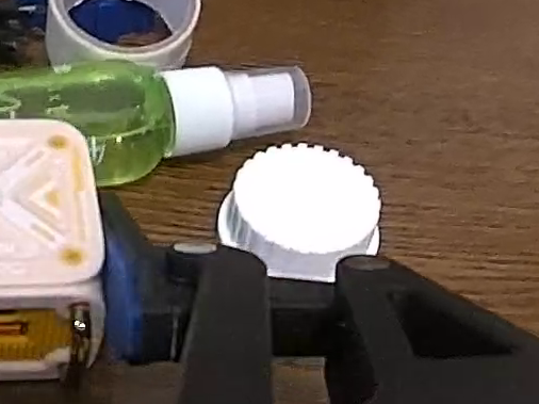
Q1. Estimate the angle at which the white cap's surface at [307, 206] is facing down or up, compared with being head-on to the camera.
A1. 44° up

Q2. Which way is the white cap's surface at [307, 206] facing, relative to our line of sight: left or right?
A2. right

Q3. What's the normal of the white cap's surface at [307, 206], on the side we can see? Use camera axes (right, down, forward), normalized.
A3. x=0.17, y=-0.68, z=-0.71

